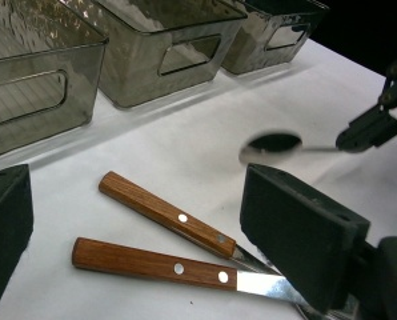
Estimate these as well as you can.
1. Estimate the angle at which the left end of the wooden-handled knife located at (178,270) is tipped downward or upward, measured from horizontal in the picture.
10 degrees upward
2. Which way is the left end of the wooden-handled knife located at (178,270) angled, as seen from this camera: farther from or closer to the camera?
Closer to the camera
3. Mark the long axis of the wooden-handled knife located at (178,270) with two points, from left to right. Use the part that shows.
(72,252) and (306,292)
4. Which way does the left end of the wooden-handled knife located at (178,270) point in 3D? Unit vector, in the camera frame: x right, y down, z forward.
(-0.92, -0.19, -0.34)
